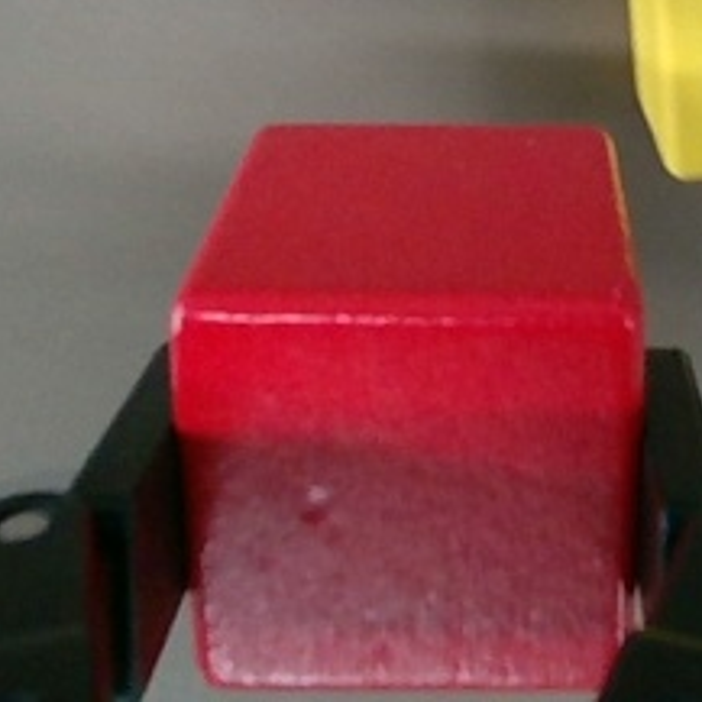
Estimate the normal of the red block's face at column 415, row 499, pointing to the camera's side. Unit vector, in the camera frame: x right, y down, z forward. (-0.12, 0.48, -0.87)
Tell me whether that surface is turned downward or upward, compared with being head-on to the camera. Downward
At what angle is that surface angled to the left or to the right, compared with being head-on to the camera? 5 degrees to the left
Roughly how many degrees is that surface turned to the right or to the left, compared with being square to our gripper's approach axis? 1 degree to the left
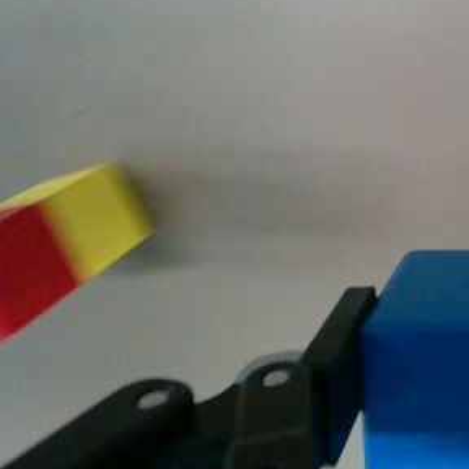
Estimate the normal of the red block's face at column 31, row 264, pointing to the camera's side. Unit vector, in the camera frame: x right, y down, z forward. (0.79, -0.20, -0.58)
